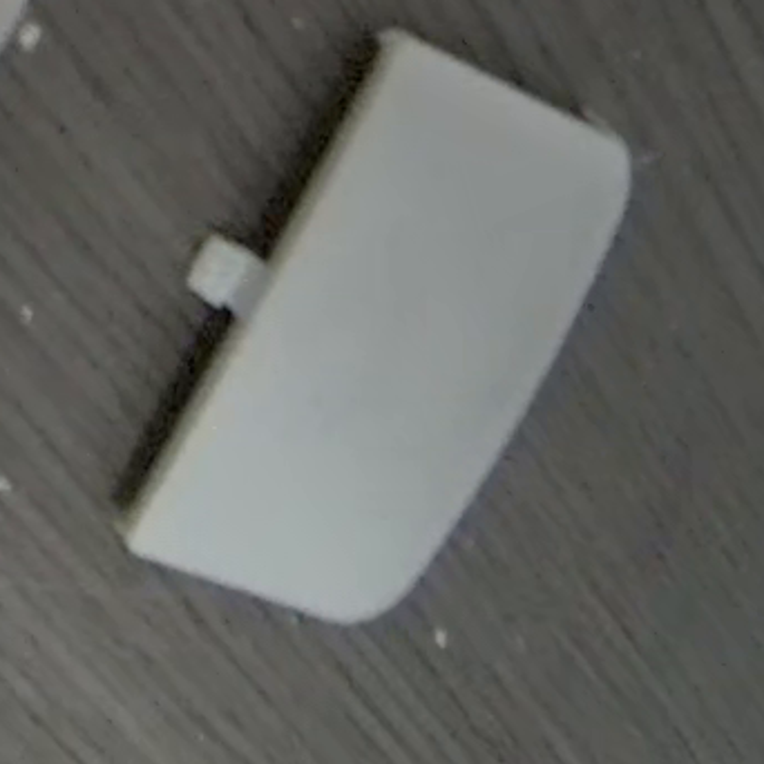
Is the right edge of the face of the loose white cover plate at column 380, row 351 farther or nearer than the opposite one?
Farther.
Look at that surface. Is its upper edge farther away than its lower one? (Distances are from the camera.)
No.
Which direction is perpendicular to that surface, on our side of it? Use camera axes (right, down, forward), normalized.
[0.59, 0.59, -0.56]
